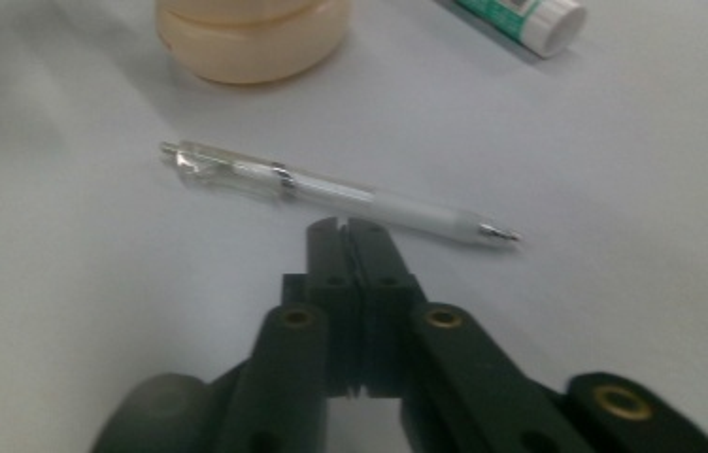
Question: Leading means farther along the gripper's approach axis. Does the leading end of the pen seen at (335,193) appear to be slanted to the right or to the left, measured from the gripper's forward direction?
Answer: To the left.

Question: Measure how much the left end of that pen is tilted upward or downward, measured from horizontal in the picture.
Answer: Upward by 14 degrees.

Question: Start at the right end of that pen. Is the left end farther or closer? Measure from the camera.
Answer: Farther.

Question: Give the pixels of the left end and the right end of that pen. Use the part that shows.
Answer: (159,151) and (518,238)

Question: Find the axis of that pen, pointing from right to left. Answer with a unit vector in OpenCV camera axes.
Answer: [-0.96, -0.25, 0.15]

